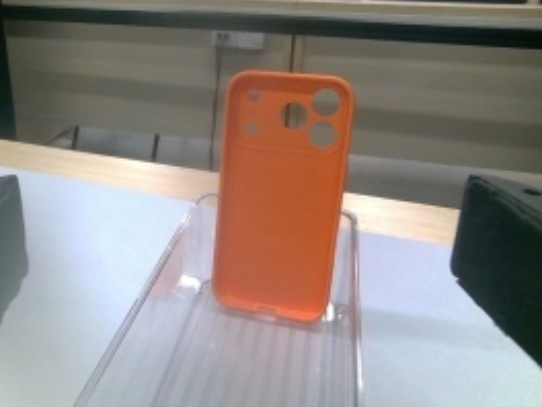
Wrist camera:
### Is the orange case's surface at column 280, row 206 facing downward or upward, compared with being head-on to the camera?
down

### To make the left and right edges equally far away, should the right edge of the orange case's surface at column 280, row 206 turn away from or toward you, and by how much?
turn it 4 degrees away from me

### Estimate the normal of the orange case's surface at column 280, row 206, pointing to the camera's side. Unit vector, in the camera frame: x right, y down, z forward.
x=-0.09, y=0.25, z=-0.96

